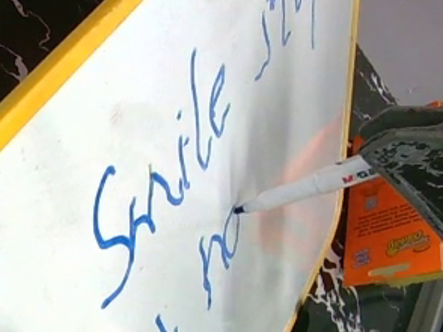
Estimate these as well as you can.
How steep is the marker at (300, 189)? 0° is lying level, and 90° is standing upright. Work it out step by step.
Ends: right (373, 164); left (234, 212)
Axis, left to right (right, down, forward): x=0.80, y=-0.33, z=-0.50
Up: x=0.76, y=-0.35, z=-0.55
Result: 86°

